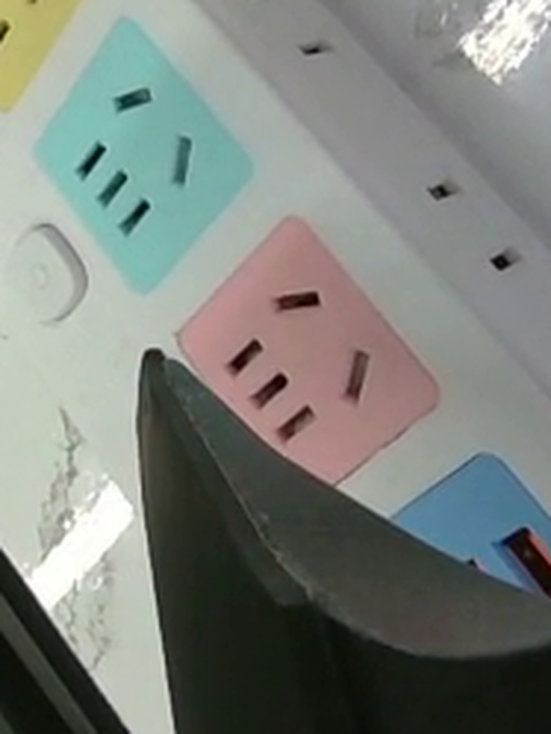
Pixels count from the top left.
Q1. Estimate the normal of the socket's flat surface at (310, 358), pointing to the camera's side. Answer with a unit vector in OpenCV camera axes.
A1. [-0.55, 0.28, -0.79]

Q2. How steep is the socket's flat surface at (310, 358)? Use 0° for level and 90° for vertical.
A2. 0°

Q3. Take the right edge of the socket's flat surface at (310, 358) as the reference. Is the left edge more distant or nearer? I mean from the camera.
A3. More distant

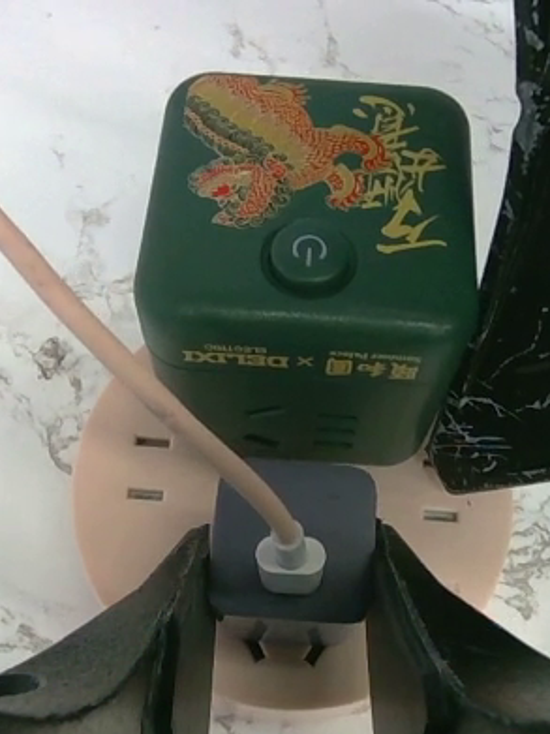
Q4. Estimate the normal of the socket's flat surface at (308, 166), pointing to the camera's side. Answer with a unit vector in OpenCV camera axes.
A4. [-0.01, -0.49, -0.87]

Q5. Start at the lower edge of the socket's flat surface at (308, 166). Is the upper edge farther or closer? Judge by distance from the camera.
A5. Farther

